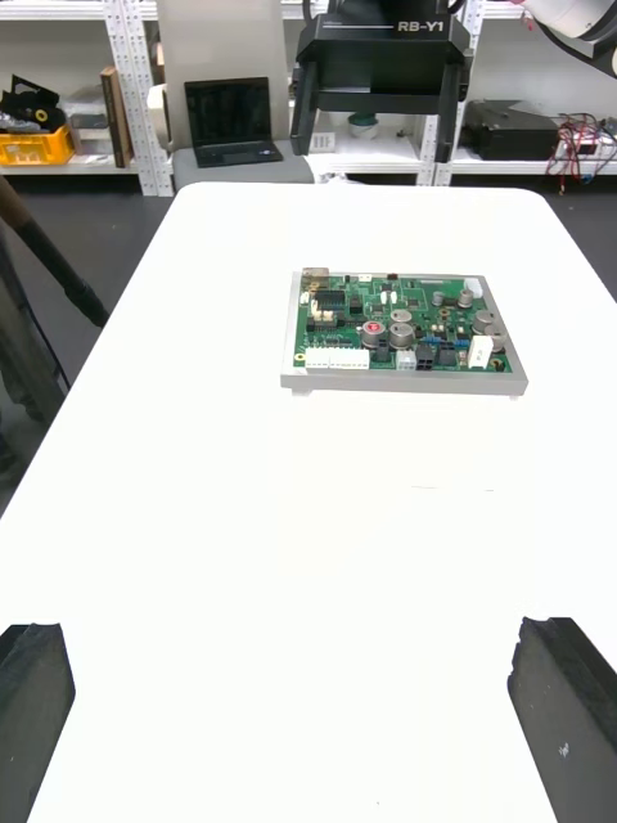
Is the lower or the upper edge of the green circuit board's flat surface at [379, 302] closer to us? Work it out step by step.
Normal (right, down, forward): x=-0.01, y=-0.73, z=-0.69
Result: lower
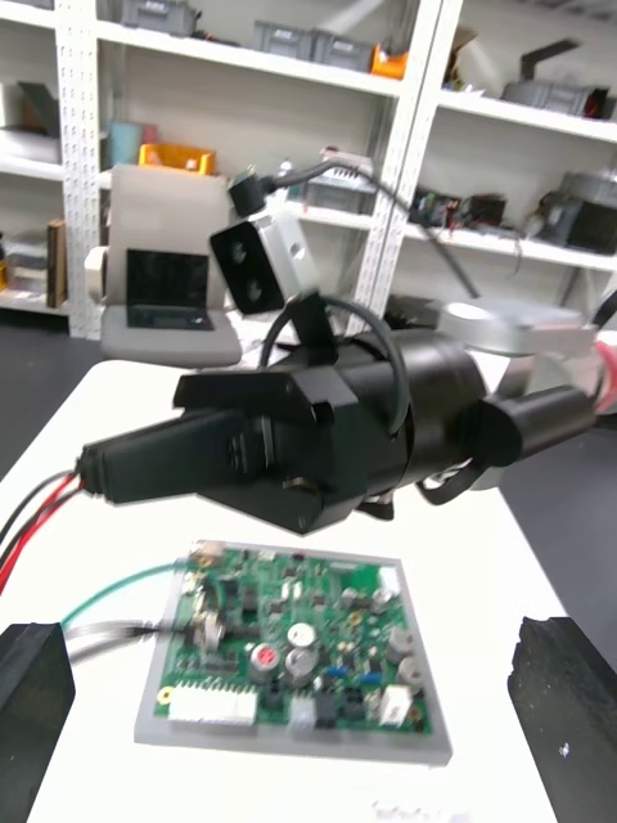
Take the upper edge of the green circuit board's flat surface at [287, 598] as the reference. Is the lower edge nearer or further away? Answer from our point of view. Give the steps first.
Normal (right, down, forward): x=0.17, y=-0.87, z=-0.46
Result: nearer
